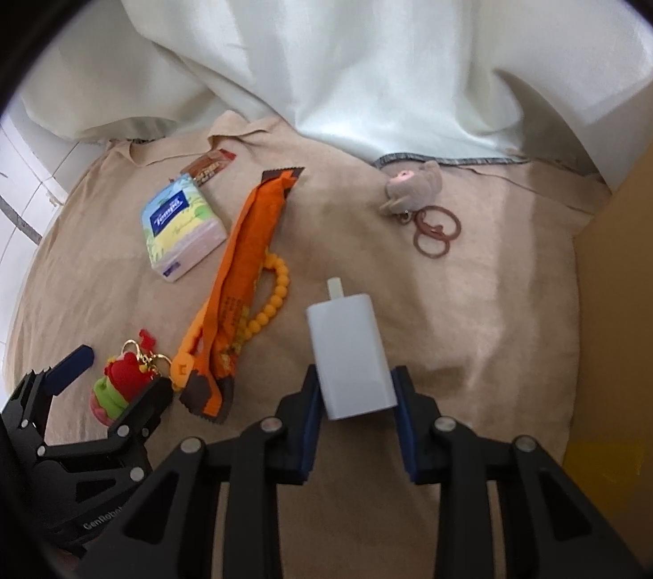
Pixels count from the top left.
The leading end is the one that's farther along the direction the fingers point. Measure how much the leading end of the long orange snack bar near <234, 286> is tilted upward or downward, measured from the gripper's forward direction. 53° upward
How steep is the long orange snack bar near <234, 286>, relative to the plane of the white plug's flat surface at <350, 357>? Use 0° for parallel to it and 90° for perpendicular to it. 2°
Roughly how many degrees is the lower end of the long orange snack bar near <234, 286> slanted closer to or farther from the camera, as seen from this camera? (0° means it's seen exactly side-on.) 24° closer to the camera
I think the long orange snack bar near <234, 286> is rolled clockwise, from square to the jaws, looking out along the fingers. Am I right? Yes
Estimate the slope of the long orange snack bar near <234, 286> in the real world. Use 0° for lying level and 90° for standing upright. 1°
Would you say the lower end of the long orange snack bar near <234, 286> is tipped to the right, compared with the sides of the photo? No
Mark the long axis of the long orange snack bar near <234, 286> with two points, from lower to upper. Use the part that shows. <202, 418> and <285, 160>
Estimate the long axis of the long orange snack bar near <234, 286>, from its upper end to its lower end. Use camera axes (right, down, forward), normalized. (-0.18, 0.90, -0.40)
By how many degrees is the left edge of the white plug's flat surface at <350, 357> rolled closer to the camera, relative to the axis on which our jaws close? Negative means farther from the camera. -2
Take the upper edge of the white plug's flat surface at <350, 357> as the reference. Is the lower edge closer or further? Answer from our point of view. Closer
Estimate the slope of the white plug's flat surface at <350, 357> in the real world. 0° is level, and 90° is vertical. 4°
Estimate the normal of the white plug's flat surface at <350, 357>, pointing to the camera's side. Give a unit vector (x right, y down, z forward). (-0.11, -0.44, -0.89)
